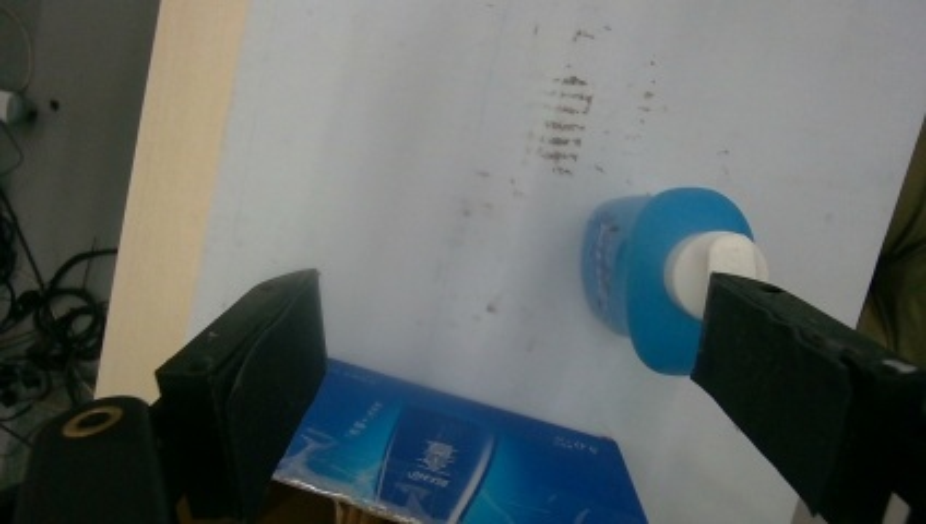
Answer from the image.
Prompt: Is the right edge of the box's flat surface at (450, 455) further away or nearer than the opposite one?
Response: Further away

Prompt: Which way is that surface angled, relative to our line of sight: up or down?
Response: Up

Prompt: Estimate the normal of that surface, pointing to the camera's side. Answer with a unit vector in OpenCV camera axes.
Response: [0.26, -0.96, -0.08]

